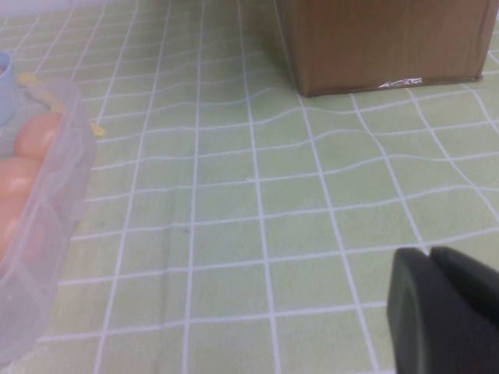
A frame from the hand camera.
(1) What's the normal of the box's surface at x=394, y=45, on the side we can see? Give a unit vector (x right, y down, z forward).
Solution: (-0.01, 0.63, -0.78)
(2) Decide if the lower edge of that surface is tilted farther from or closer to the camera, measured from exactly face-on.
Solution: Farther from the camera.
